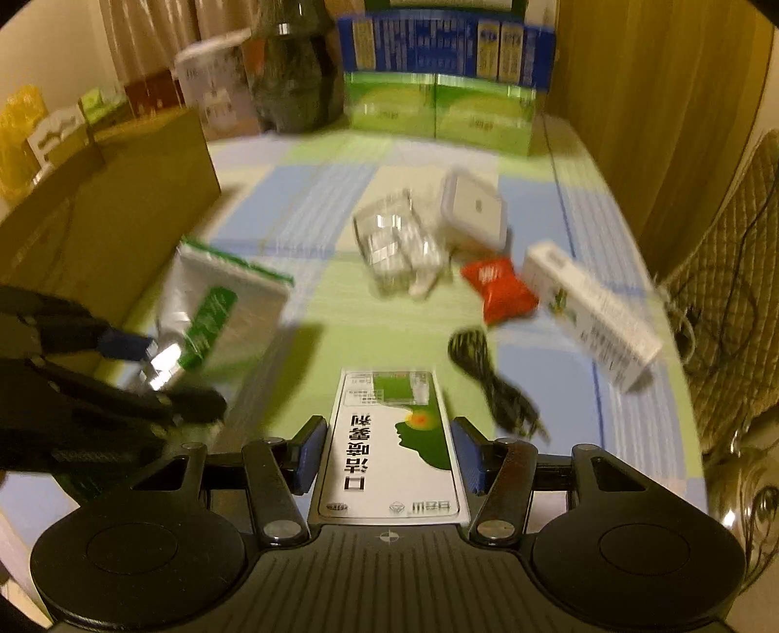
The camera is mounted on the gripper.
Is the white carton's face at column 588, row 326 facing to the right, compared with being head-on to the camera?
no
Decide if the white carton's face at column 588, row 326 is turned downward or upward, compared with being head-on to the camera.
downward
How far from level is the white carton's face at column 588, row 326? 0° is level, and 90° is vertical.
88°
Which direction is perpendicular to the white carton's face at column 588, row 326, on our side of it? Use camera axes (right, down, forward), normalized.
[-0.87, 0.38, -0.30]
